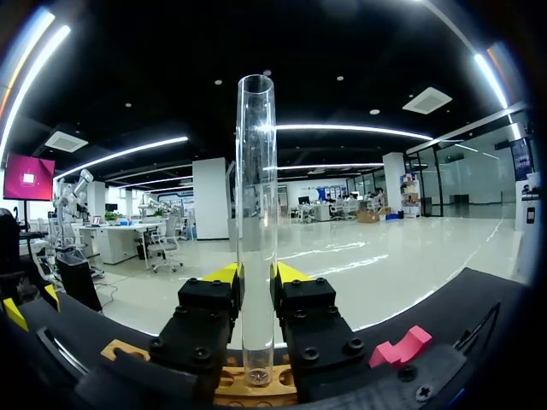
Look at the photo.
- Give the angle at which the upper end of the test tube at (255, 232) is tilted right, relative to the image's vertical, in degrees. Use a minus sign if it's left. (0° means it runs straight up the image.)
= -1
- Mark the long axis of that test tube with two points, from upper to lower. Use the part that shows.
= (254, 75) and (260, 385)
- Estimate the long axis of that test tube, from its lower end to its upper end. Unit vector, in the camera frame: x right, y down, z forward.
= [-0.02, -1.00, 0.06]
